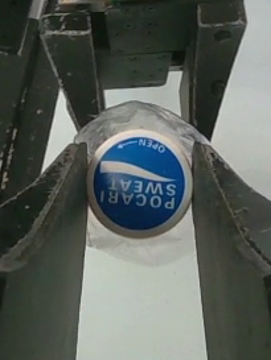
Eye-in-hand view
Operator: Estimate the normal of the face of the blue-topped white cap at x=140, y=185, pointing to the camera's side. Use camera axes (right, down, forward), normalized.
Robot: x=0.02, y=0.11, z=-0.99
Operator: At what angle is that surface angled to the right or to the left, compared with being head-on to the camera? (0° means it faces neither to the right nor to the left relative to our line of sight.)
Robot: right by 2 degrees
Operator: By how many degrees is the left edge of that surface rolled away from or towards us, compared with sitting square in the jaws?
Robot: towards by 3 degrees
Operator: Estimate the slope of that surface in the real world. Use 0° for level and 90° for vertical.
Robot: 25 degrees
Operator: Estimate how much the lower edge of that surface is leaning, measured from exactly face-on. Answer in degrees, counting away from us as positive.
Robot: 7
